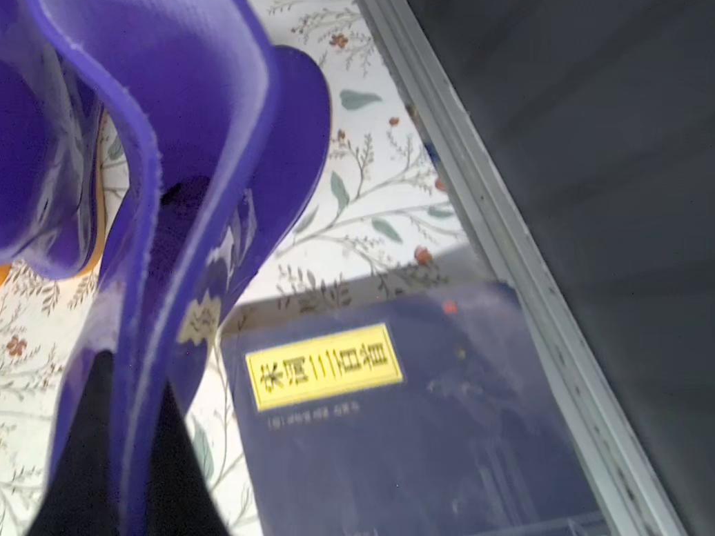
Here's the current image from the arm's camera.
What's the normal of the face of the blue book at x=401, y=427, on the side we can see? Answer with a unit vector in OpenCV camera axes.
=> [0.26, -0.07, -0.96]
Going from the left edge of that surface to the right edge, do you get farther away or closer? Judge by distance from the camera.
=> Farther away
